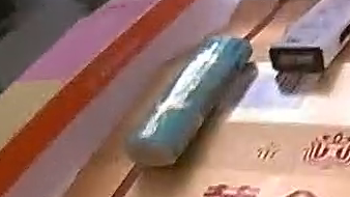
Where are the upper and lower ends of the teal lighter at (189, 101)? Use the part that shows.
(239, 34) and (141, 169)
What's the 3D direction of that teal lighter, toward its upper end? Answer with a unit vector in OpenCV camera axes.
x=0.43, y=-0.59, z=0.68
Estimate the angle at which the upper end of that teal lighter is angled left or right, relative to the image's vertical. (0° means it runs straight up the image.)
36° right
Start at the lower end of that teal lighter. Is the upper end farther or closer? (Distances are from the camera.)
farther
